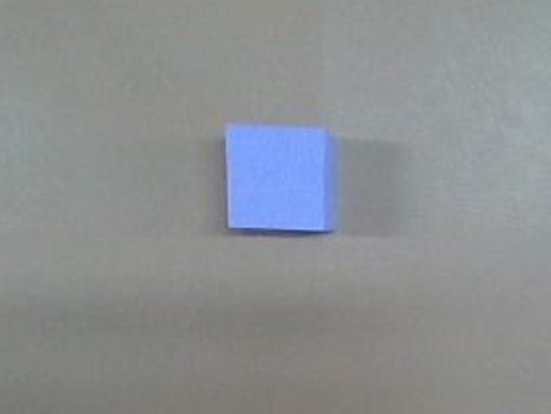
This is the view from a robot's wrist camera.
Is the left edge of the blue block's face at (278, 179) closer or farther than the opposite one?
farther
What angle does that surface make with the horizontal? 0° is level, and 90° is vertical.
2 degrees
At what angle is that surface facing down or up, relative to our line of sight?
0 degrees
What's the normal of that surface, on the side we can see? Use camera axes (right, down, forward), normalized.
[-0.17, 0.04, -0.98]
